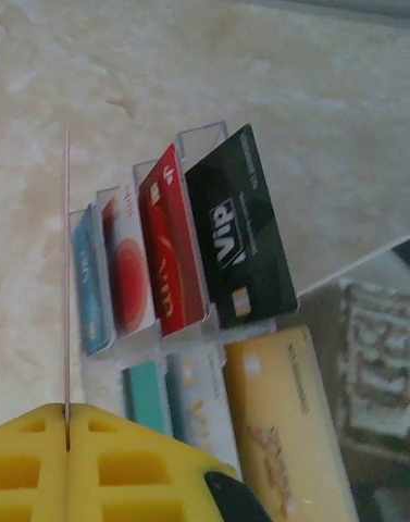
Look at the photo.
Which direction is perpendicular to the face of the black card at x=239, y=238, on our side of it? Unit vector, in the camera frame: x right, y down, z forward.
(-0.71, -0.08, -0.70)
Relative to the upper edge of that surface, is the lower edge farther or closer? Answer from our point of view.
Closer.
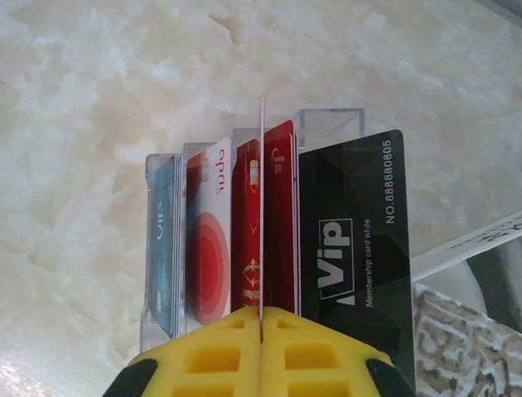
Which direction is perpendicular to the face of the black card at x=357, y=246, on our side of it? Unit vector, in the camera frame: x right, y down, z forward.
(-0.71, -0.08, -0.70)
